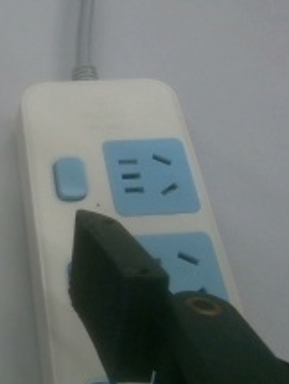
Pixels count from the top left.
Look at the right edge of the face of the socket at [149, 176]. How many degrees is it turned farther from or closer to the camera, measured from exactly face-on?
24° farther
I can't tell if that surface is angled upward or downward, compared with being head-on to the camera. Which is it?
up
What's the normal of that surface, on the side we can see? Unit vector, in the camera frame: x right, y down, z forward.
x=0.36, y=-0.45, z=-0.82
